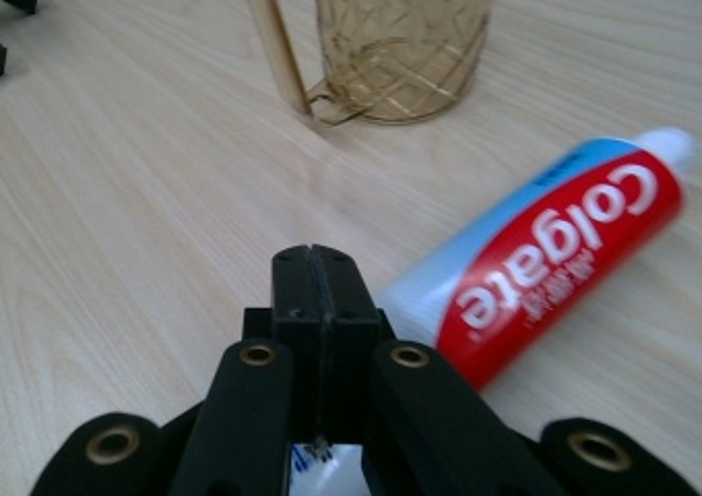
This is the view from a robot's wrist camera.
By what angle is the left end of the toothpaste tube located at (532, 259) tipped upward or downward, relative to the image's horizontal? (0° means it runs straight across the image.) Downward by 39°
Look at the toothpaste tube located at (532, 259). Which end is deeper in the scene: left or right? The right end
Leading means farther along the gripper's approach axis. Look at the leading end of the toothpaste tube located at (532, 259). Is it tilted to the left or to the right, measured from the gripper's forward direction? To the right
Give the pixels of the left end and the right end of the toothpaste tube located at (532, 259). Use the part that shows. (413, 355) and (687, 135)
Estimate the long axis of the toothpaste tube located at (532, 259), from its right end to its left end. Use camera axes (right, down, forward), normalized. x=-0.77, y=0.58, z=-0.27
